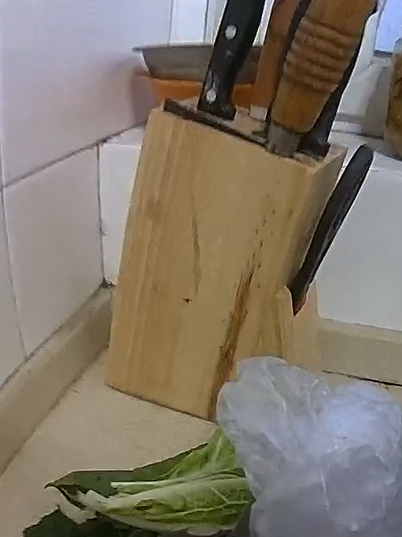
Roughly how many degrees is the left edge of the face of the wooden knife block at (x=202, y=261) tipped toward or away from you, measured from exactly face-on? 29° away
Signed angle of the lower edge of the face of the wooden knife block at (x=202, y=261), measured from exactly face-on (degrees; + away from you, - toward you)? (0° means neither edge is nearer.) 24
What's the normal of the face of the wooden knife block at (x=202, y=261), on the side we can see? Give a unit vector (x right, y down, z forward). [-0.45, 0.37, -0.81]
